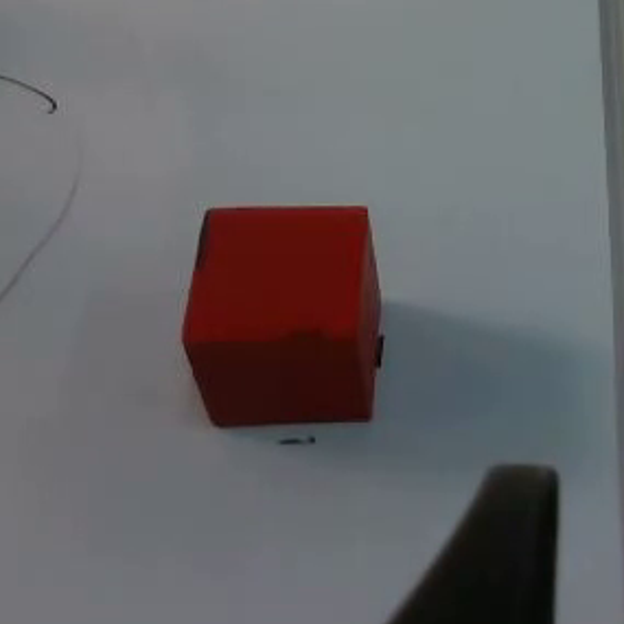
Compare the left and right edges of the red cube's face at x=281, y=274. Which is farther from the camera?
Left.
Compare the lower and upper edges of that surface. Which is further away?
Upper.
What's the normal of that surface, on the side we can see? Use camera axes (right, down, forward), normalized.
[-0.13, -0.57, -0.81]
